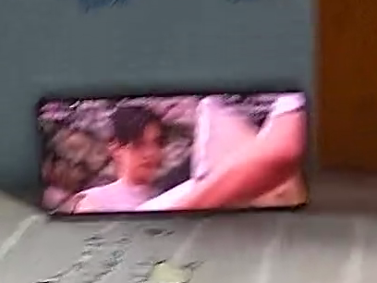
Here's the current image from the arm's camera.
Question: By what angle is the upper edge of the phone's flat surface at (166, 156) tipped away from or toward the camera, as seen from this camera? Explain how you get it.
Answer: Normal (right, down, forward): x=0.02, y=-0.02, z=-1.00
Result: 0°

